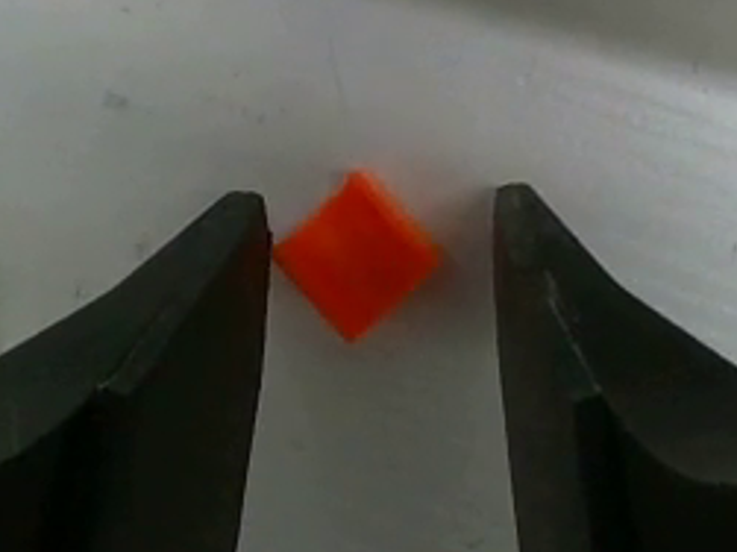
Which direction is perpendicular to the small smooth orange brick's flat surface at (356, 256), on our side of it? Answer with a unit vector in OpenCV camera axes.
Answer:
x=-0.19, y=0.08, z=-0.98
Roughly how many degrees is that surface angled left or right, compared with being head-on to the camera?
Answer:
12 deg left
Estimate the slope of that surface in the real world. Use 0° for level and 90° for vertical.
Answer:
2 deg
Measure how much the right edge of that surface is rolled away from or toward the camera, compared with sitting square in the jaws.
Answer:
8 deg toward
